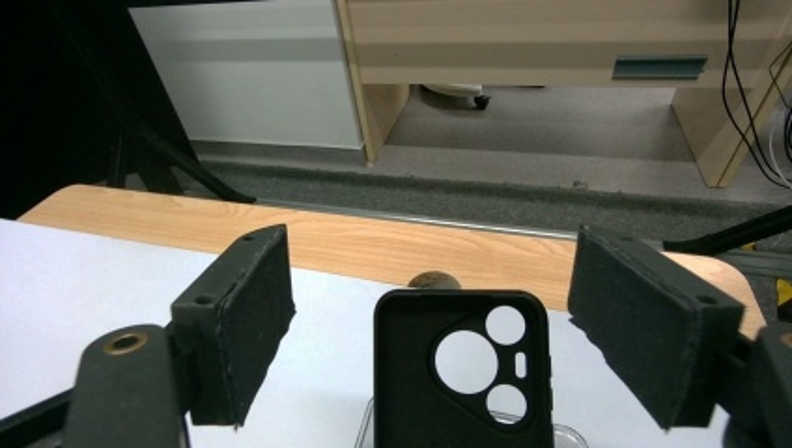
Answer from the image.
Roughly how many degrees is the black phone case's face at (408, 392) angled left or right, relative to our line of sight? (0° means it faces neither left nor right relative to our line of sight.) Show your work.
Normal (right, down, forward): (-0.17, -0.11, -0.98)
Result: 8° left

